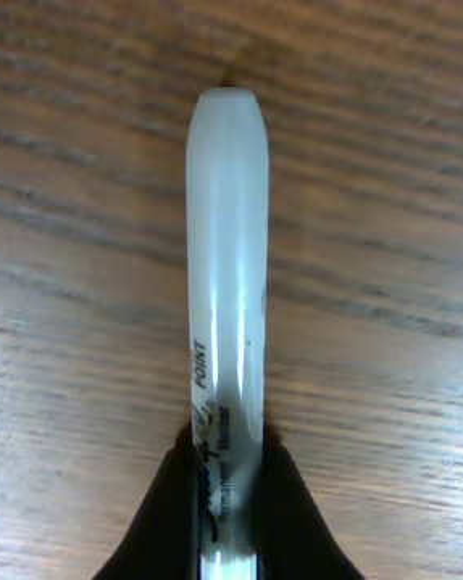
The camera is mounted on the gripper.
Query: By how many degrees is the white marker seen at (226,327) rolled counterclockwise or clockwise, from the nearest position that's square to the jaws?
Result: 0°
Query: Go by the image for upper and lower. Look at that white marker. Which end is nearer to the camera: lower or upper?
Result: upper
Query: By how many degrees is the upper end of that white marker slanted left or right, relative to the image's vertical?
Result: 0°
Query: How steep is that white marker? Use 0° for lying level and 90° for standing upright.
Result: 6°
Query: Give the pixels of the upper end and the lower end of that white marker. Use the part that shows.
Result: (226,89) and (226,579)
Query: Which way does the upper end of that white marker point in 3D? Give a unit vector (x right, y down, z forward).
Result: x=0.00, y=-0.95, z=-0.31
